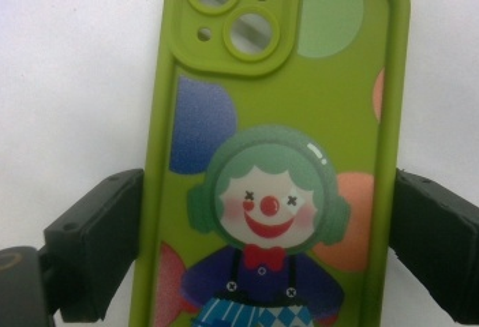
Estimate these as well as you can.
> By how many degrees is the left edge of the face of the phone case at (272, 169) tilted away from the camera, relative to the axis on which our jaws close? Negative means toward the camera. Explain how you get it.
Normal (right, down, forward): x=-0.02, y=0.02, z=-1.00
Line between the fingertips: x=1.00, y=0.01, z=0.01
Result: 2
